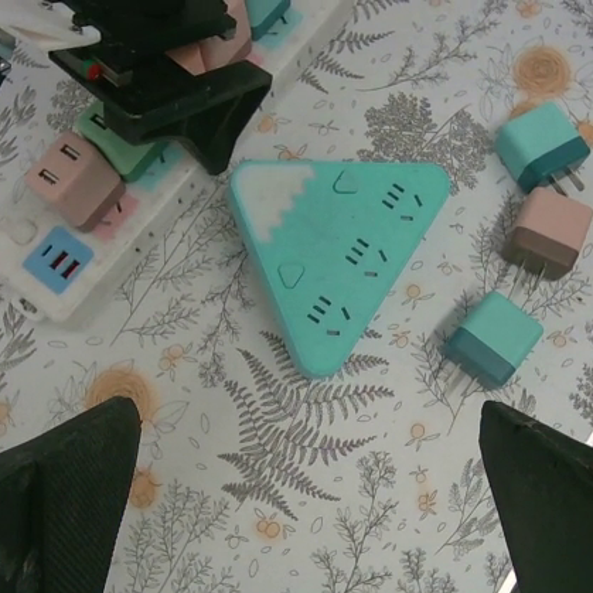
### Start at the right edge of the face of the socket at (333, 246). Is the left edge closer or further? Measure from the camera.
closer

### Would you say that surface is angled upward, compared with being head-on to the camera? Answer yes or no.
yes

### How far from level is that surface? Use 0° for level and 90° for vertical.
11°

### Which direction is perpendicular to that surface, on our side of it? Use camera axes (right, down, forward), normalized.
x=0.12, y=-0.17, z=-0.98

